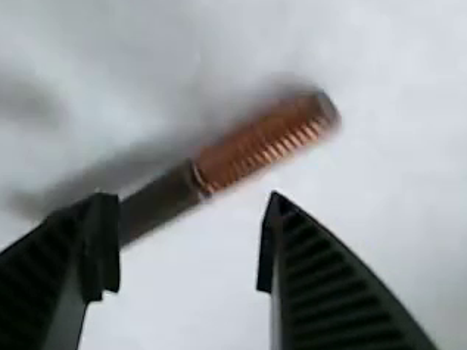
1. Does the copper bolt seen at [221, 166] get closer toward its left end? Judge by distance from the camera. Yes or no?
no
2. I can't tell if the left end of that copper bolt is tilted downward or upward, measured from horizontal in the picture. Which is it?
downward
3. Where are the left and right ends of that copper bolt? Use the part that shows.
[113, 228] and [332, 102]
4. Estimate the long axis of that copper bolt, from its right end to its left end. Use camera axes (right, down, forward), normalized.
[-0.77, 0.44, 0.46]
